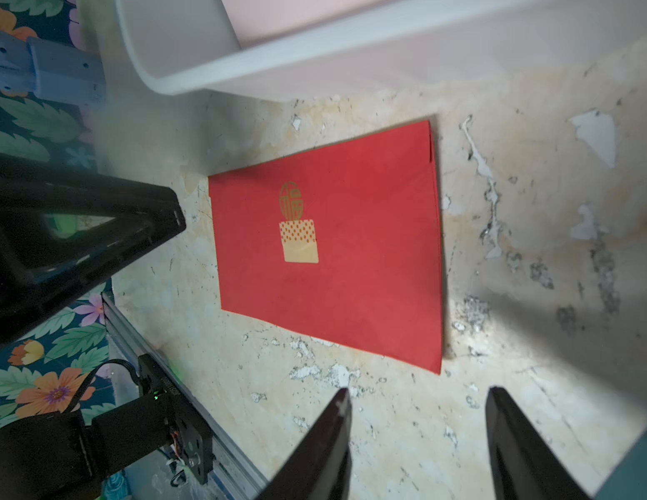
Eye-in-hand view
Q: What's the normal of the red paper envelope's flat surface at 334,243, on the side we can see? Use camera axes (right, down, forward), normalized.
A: x=-0.75, y=0.15, z=-0.64
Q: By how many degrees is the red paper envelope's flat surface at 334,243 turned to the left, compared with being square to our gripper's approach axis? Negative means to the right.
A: 33
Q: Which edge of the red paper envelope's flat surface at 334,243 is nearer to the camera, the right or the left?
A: Right
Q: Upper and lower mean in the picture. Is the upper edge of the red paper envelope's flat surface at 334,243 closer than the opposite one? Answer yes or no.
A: Yes
